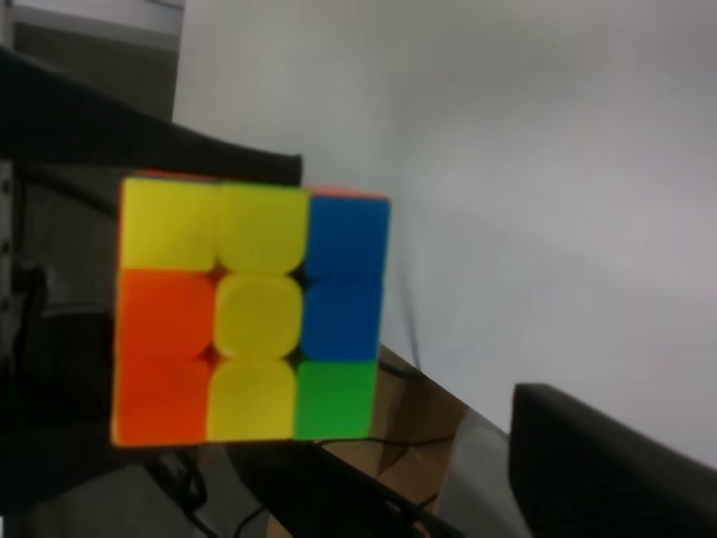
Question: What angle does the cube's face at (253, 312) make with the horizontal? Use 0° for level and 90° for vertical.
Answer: 72 deg

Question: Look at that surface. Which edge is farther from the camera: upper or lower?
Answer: lower

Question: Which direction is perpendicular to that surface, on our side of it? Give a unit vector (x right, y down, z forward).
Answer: [0.24, 0.19, -0.95]

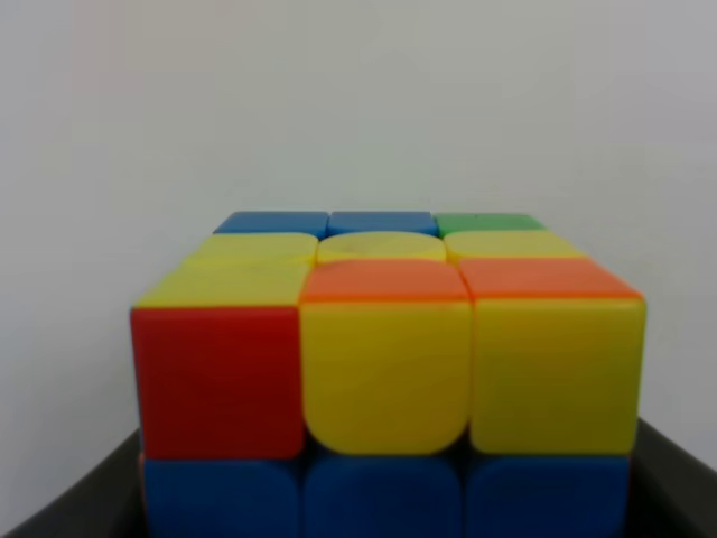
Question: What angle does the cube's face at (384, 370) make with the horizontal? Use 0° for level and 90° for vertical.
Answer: 10 deg

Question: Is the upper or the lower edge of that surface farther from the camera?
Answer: lower

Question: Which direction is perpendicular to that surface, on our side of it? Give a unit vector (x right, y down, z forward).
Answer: [-0.02, 0.22, -0.97]

